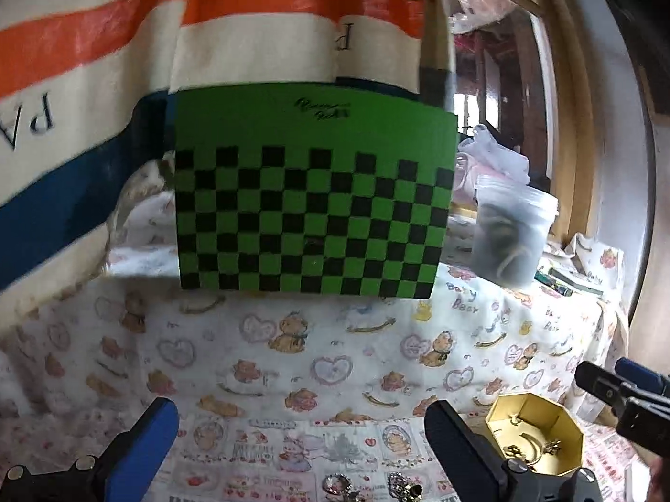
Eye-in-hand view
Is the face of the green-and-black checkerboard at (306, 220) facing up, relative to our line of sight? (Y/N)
N
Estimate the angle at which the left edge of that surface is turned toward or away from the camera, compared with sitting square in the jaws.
Toward the camera by 1°
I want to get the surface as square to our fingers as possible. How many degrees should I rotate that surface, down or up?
Turn it up by 15°
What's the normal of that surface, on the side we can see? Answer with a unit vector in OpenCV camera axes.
[0.14, 0.30, -0.94]
